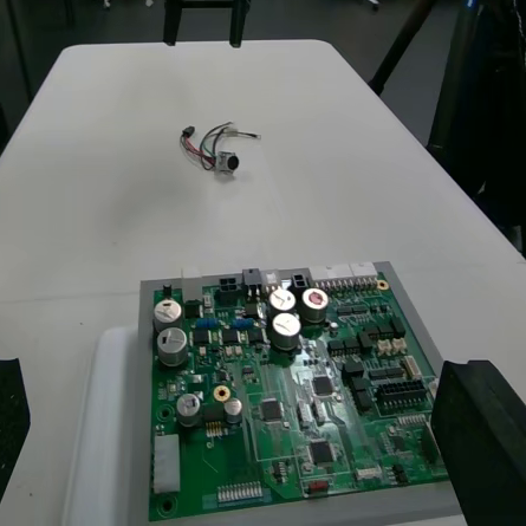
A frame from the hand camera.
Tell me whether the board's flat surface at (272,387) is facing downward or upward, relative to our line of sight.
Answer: up
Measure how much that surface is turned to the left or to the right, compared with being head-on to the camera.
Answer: right by 5 deg
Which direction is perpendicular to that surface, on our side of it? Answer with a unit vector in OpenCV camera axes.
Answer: x=0.06, y=-0.69, z=-0.72
